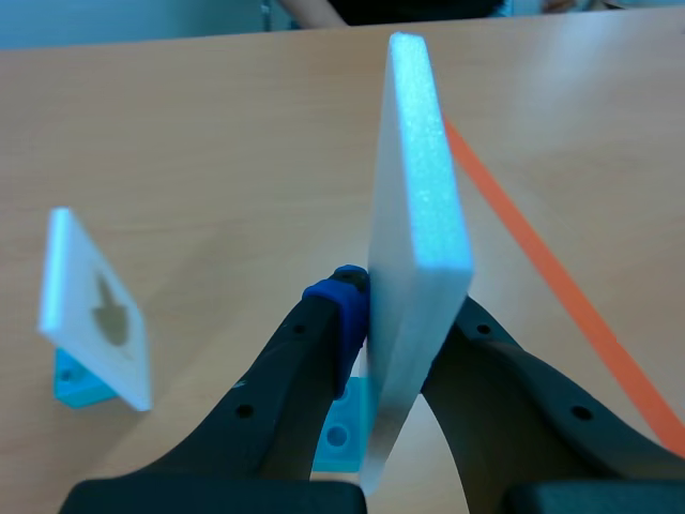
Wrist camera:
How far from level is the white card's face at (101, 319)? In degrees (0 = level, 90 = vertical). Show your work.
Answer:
Normal (right, down, forward): [0.95, -0.22, 0.23]
Up: [0.07, -0.60, -0.79]
Result: 89 deg.
